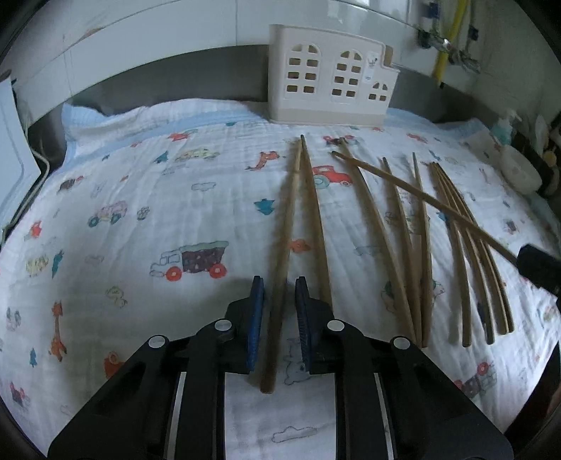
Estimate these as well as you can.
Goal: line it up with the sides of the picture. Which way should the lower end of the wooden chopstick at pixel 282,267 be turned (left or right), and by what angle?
Turn it 8 deg right.
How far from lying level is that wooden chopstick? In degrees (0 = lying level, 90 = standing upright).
1 deg.
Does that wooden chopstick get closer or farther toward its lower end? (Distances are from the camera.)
Closer.
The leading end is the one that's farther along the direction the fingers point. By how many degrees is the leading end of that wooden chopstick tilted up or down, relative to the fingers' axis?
36 deg up.
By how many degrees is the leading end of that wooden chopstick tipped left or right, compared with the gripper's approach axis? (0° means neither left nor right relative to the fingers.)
9 deg right.
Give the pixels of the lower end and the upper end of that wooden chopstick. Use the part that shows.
264,393 and 298,139
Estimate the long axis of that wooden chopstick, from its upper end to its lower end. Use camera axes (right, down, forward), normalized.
(-0.12, 0.77, -0.62)
